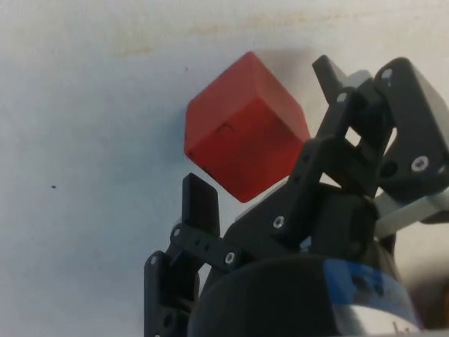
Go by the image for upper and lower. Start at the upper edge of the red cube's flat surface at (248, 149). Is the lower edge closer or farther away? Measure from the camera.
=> Farther away.
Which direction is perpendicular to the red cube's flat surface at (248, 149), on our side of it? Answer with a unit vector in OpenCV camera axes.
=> (-0.01, 0.59, -0.81)
